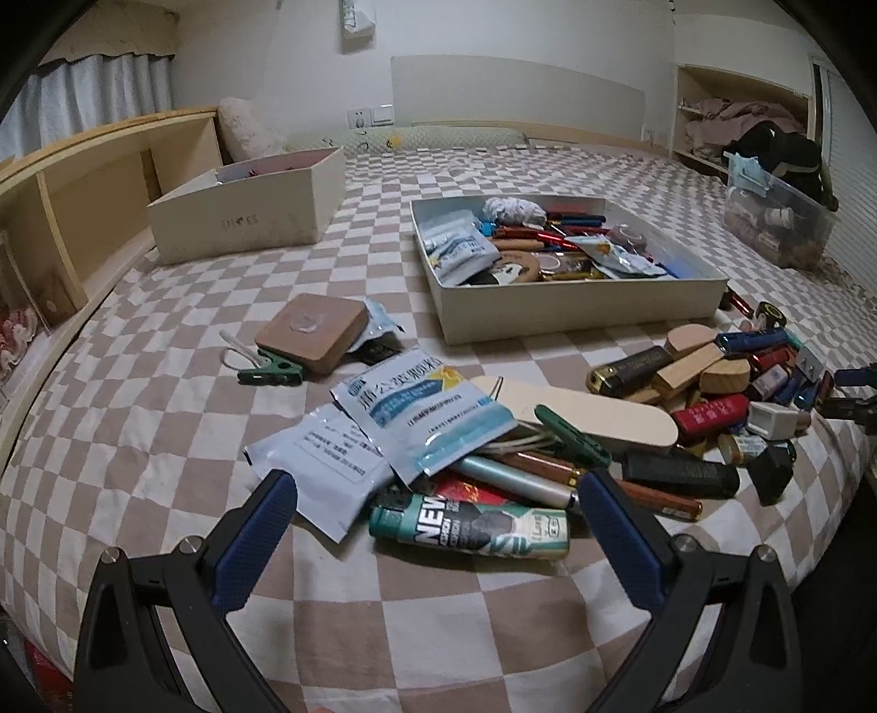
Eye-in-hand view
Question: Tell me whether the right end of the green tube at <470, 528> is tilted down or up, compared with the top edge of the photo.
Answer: down

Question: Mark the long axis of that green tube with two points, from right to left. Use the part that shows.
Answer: <570, 537> and <371, 509>

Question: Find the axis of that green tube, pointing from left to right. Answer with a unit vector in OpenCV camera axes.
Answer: x=0.98, y=0.12, z=-0.14

